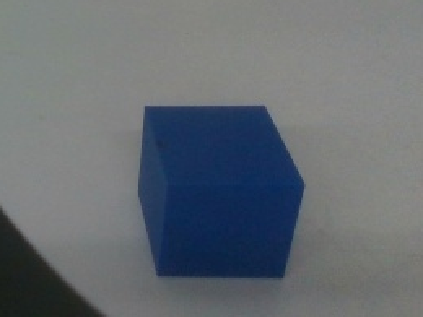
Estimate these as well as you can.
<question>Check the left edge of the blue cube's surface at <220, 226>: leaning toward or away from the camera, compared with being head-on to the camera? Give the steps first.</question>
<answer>Normal (right, down, forward): (0.19, 0.61, -0.77)
Result: Toward</answer>
